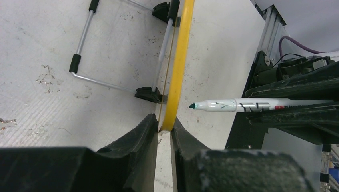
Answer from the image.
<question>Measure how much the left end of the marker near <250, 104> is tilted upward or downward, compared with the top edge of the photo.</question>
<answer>2° down</answer>
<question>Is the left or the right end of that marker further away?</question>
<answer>right</answer>
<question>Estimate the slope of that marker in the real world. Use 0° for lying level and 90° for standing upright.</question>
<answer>23°</answer>
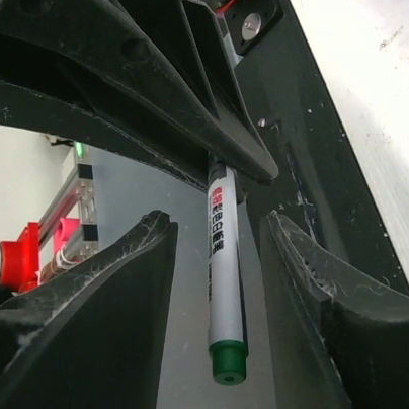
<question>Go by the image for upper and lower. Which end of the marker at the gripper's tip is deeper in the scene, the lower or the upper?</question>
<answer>upper</answer>
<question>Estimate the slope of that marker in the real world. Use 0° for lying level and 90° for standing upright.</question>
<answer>24°</answer>
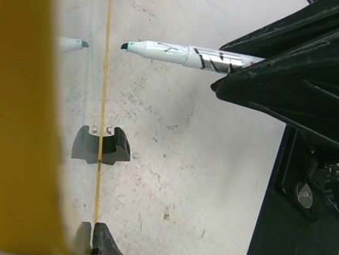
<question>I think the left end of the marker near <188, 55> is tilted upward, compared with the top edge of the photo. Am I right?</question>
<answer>yes</answer>
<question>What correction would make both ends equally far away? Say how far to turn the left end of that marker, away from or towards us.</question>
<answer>turn it 17° away from us</answer>
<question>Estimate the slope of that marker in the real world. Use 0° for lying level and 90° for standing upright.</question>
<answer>22°</answer>
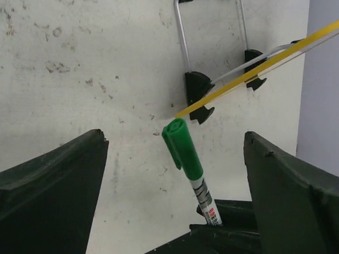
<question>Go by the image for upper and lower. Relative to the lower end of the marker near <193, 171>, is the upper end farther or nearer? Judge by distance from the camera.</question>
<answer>nearer</answer>
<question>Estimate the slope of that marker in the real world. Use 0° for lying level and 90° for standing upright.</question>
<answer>5°</answer>
